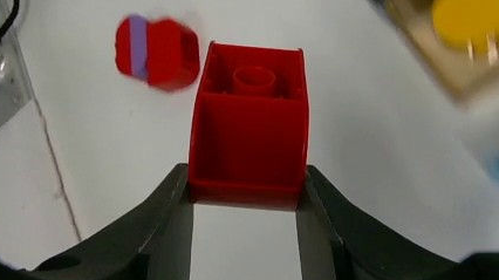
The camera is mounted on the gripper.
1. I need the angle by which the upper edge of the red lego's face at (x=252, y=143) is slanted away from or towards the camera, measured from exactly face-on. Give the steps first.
Normal (right, down, forward): (-0.05, 0.23, -0.97)
Result: 14 degrees towards.
